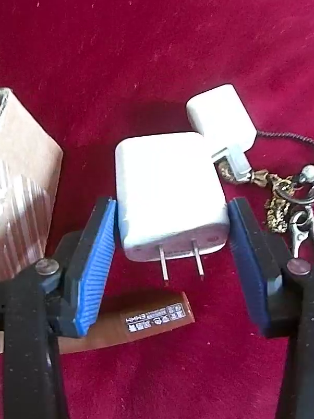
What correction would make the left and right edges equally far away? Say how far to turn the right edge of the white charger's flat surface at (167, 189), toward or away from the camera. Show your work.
Normal (right, down, forward): x=-0.10, y=-0.57, z=-0.82
Result: turn it 5 deg away from the camera
